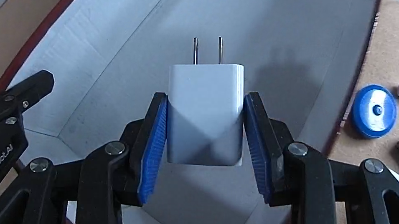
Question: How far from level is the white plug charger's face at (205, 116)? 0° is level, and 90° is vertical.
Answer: 11 degrees.

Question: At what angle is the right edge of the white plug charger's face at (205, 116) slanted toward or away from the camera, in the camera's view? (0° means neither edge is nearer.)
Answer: 3 degrees toward.

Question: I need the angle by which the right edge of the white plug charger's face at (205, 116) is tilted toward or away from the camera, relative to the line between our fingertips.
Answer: 3 degrees toward.

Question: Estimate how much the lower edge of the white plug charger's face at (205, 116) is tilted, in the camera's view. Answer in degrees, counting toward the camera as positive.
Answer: -1

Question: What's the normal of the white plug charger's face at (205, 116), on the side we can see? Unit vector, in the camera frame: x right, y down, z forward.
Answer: x=-0.08, y=0.00, z=-1.00

